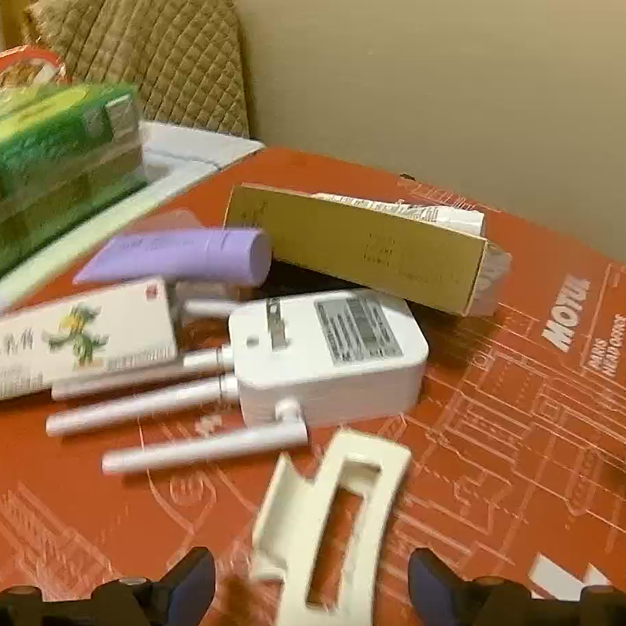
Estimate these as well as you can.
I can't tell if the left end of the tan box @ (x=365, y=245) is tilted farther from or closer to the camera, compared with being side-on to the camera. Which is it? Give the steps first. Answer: Ends: left (x=227, y=206); right (x=499, y=295)
Axis, right to left (right, down, forward): (-0.82, -0.33, 0.47)
Result: farther from the camera
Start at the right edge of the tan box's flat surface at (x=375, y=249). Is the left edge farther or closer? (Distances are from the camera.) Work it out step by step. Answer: Normal (right, down, forward): (-0.52, 0.09, -0.85)
Result: farther
